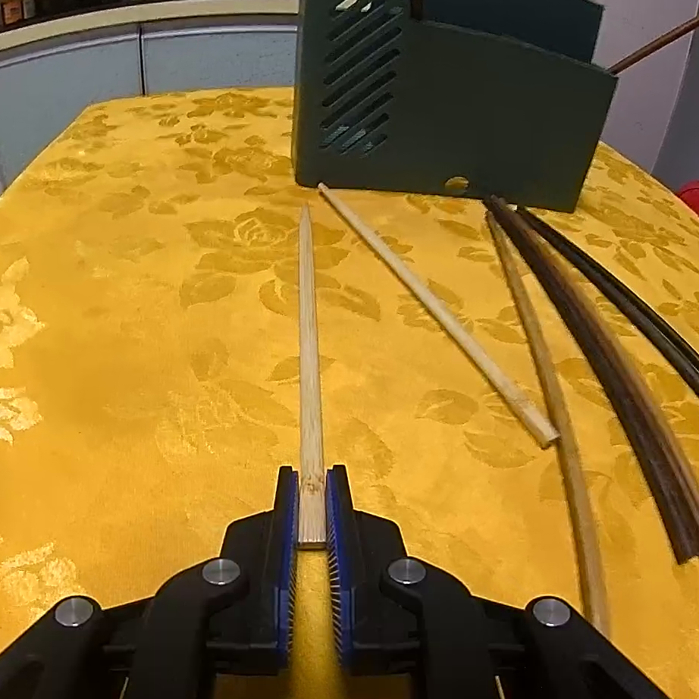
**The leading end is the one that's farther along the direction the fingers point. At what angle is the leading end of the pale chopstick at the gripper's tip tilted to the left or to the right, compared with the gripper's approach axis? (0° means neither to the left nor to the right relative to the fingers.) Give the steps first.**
Ends: upper (304,205); lower (313,547)
Axis, lower to upper (right, down, forward): [-0.08, -0.69, 0.72]
Fingers: [-0.10, -0.23, 0.97]
Result: 1 degree left

